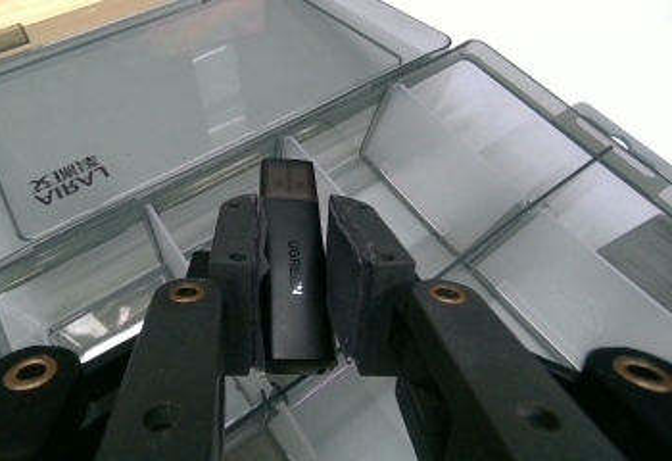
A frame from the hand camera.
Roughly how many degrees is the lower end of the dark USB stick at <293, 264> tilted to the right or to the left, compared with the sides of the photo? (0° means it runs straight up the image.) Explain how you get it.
Ends: lower <303, 374>; upper <284, 158>
Result: Right by 5 degrees
